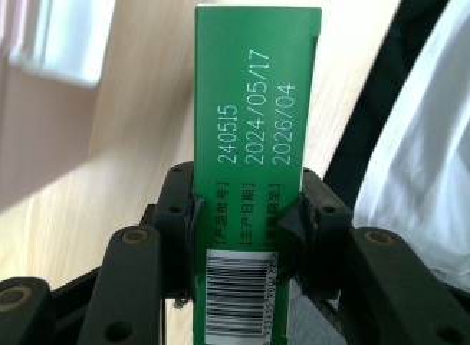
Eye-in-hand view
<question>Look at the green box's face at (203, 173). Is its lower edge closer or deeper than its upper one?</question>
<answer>deeper</answer>
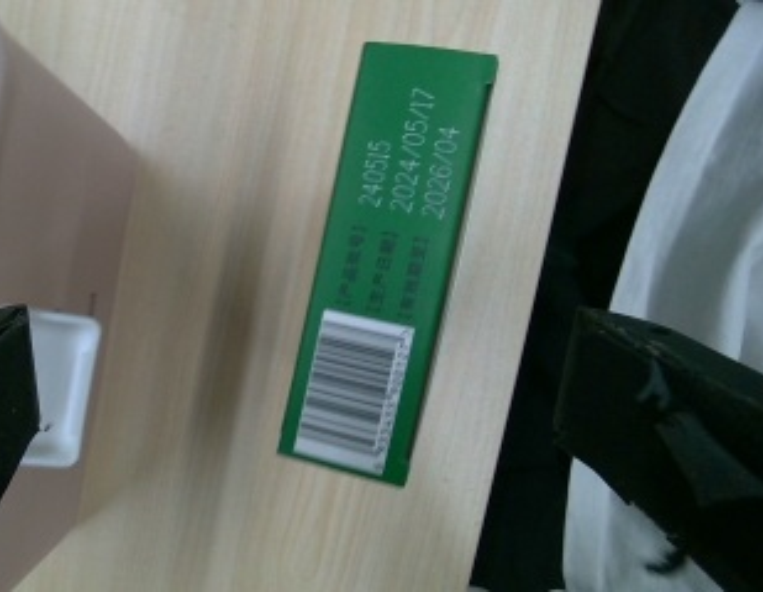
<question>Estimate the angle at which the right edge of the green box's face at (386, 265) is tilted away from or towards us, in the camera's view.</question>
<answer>4° away</answer>
